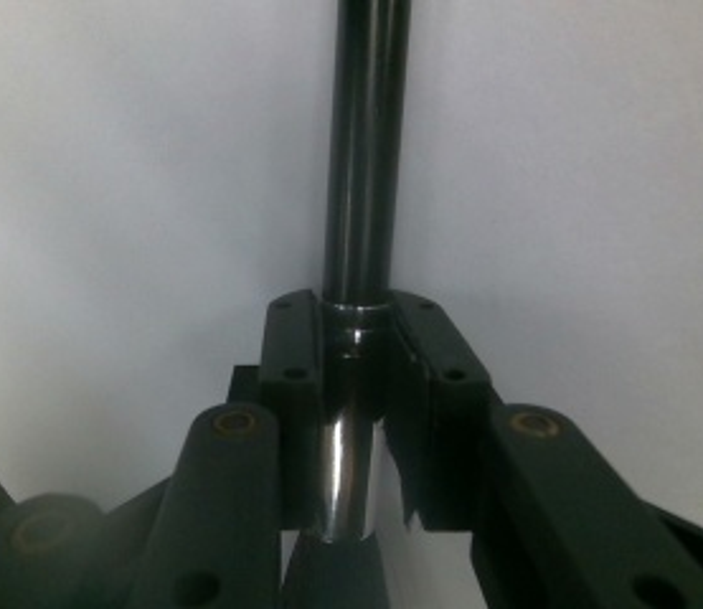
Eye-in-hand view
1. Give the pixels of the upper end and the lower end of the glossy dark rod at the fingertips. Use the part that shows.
<376, 1> and <352, 304>
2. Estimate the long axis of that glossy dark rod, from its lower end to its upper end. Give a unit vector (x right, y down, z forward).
x=0.08, y=-0.97, z=-0.23
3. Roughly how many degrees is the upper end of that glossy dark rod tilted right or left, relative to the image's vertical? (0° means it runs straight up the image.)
Right by 4 degrees.
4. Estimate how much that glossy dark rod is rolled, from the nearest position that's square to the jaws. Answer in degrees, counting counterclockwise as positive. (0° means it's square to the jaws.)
-3
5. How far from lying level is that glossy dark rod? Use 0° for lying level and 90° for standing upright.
0 degrees.
